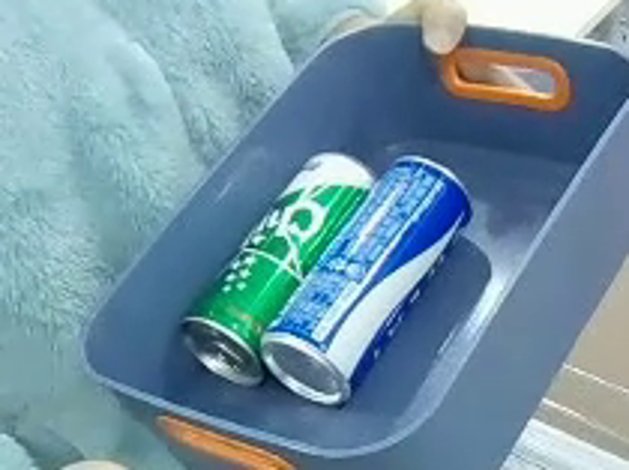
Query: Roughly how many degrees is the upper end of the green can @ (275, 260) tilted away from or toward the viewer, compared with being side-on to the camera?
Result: 26 degrees away from the viewer
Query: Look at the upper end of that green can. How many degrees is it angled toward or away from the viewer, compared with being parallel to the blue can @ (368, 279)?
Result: 0 degrees
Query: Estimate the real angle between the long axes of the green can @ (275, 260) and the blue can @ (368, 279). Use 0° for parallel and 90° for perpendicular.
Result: 0 degrees
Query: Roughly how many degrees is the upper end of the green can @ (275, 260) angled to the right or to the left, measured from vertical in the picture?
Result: 36 degrees to the right
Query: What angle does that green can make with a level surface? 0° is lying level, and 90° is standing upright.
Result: 3 degrees
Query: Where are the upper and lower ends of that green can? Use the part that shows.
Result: (352, 157) and (200, 364)
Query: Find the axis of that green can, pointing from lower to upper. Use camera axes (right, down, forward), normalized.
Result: (0.51, -0.72, 0.47)
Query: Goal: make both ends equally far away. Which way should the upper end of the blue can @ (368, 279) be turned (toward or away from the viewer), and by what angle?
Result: turn it 28 degrees toward the viewer
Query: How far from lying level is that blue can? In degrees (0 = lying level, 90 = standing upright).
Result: 3 degrees
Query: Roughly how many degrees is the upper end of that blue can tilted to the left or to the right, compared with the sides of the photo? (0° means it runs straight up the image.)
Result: 34 degrees to the right
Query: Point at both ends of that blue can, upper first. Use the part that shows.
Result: (445, 169) and (292, 391)
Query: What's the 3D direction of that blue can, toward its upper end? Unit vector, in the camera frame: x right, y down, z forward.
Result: (0.51, -0.72, 0.47)
